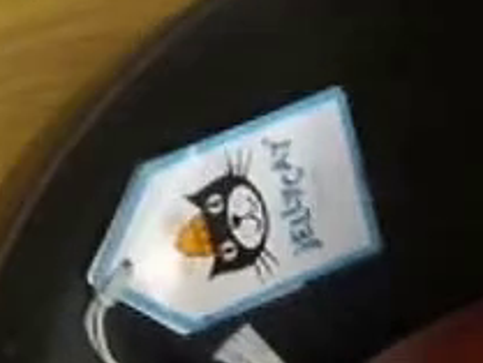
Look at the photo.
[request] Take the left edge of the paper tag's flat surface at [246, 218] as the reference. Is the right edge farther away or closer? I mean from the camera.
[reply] Farther away
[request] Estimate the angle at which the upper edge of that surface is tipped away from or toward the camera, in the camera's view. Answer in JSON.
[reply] {"direction": "toward", "degrees": 20}
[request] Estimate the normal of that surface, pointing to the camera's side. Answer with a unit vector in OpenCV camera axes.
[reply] (0.31, 0.31, -0.90)
